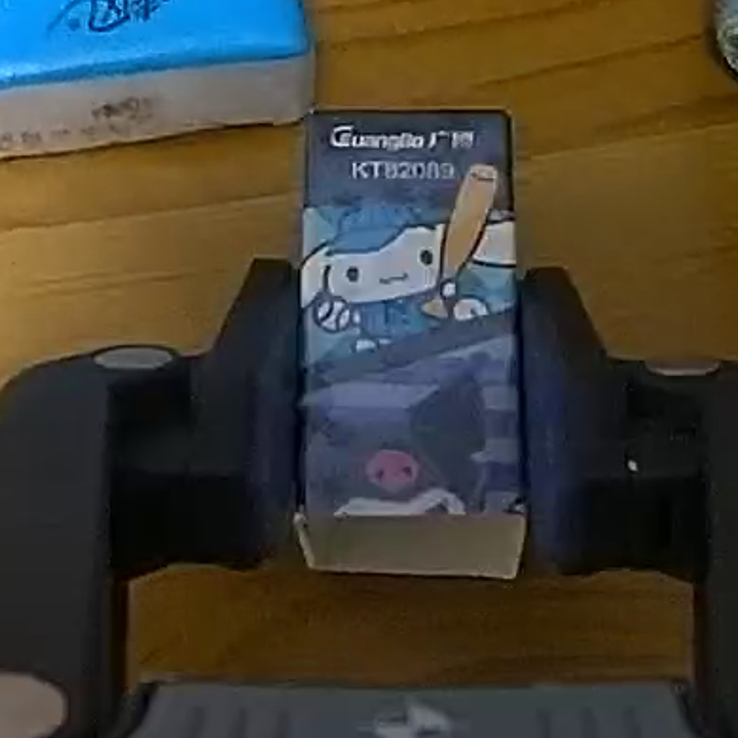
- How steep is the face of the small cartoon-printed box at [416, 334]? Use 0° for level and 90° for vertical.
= 6°
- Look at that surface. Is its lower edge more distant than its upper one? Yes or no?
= no
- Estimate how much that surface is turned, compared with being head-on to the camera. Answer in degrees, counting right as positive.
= -1
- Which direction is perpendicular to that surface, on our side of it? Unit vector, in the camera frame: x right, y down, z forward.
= (-0.05, -0.44, -0.90)
